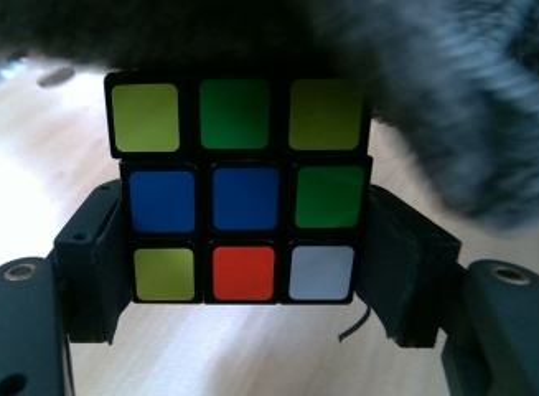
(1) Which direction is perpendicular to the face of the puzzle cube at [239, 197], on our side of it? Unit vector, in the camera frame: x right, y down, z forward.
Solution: x=0.11, y=0.29, z=-0.95
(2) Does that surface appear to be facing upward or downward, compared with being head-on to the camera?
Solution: down
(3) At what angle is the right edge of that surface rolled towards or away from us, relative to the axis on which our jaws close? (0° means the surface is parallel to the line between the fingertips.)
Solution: towards by 4°
